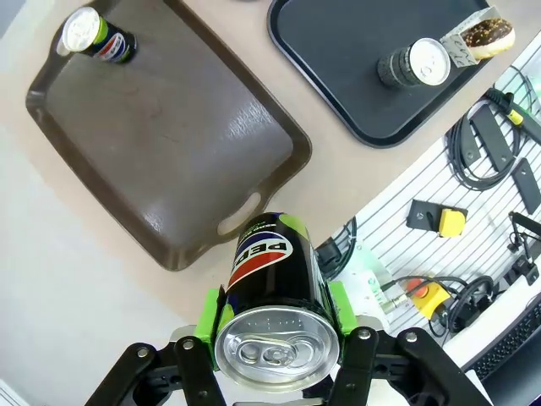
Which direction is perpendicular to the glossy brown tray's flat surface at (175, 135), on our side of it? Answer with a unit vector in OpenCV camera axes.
(0.01, 0.30, -0.95)
